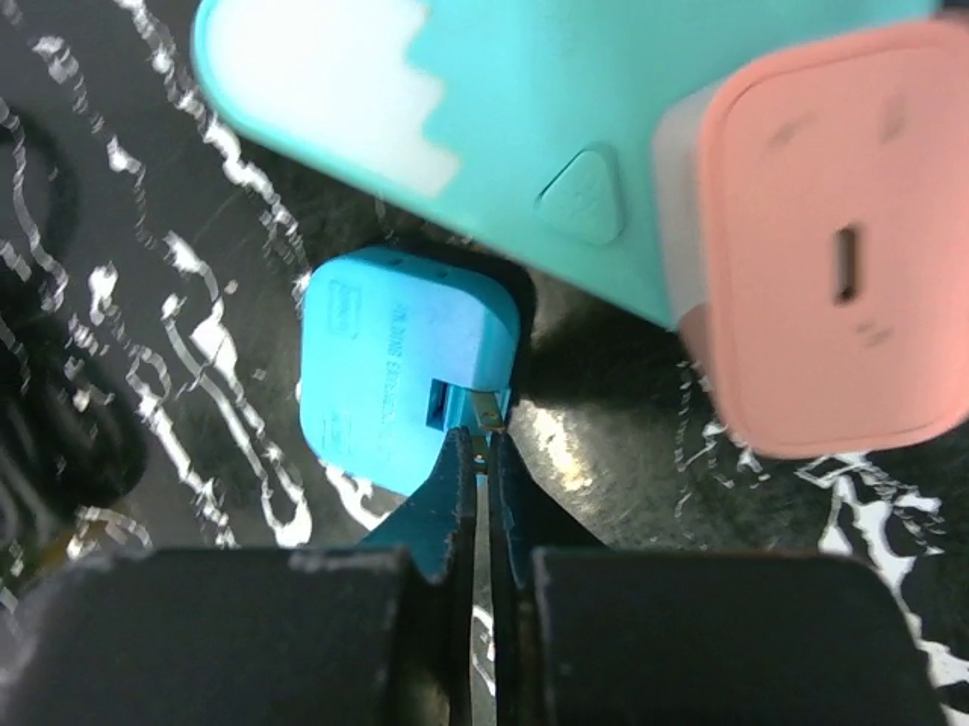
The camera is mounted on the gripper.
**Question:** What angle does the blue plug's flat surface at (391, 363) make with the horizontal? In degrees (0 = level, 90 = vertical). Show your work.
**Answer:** Normal (right, down, forward): x=-0.33, y=0.34, z=-0.88
Up: x=-0.34, y=0.36, z=-0.87
Result: 1 degree.

